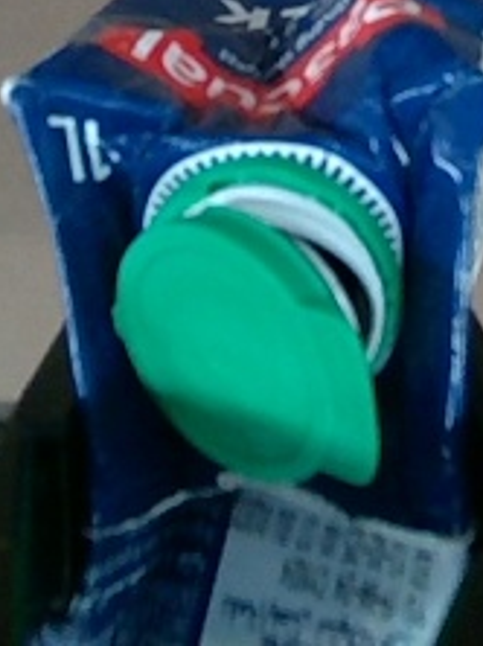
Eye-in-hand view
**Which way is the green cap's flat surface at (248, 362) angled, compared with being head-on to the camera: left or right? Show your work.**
Normal (right, down, forward): x=-0.41, y=0.56, z=-0.72
Result: Left.

